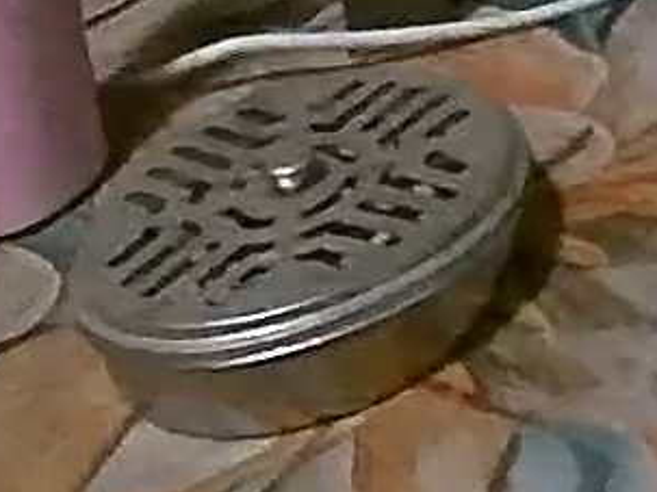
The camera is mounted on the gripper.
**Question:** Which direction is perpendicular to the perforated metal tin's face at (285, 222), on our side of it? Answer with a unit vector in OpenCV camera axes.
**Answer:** x=-0.20, y=-0.81, z=-0.55

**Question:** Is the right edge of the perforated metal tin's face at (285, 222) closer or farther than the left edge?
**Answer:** Closer

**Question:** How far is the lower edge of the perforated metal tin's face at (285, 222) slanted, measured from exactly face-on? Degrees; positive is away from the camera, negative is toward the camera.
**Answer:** -57

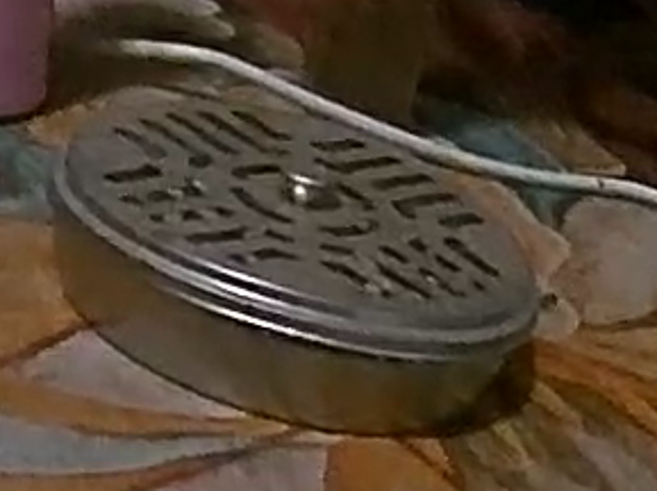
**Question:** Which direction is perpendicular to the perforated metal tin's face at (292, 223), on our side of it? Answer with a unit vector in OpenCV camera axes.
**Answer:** x=0.25, y=-0.86, z=-0.44

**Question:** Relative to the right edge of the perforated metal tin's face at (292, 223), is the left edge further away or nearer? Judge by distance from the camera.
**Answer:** Nearer

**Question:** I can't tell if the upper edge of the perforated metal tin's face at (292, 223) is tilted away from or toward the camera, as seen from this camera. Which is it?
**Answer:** Away from the camera

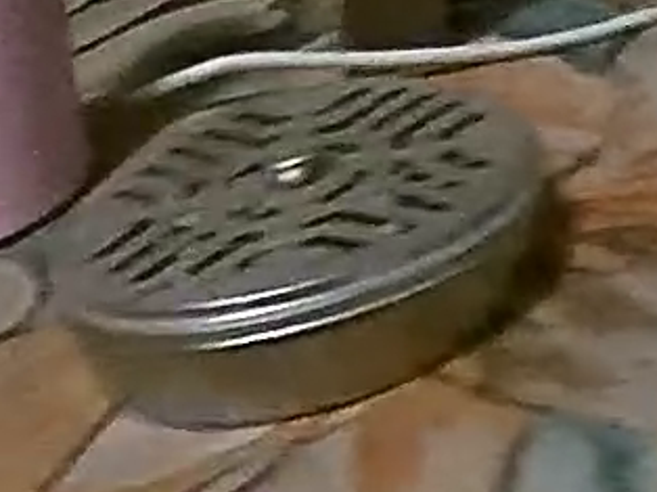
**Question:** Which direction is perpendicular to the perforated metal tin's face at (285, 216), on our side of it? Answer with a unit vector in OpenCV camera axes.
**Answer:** x=-0.15, y=-0.85, z=-0.50

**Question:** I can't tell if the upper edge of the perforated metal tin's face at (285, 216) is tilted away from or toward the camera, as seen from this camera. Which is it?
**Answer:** Away from the camera

